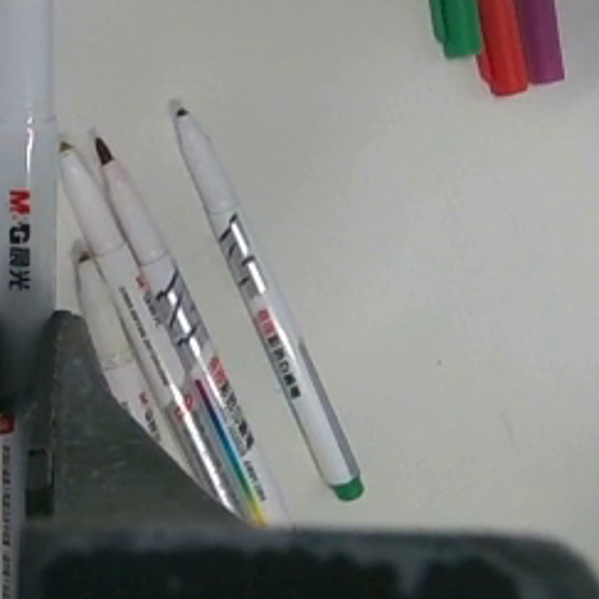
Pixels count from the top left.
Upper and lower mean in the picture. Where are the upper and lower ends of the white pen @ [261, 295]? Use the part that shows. [175, 104] and [353, 499]
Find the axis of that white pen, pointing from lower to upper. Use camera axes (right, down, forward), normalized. (-0.37, -0.86, -0.35)
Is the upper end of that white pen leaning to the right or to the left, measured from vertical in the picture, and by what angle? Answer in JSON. {"direction": "left", "degrees": 24}
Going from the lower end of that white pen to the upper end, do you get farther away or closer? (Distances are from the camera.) closer
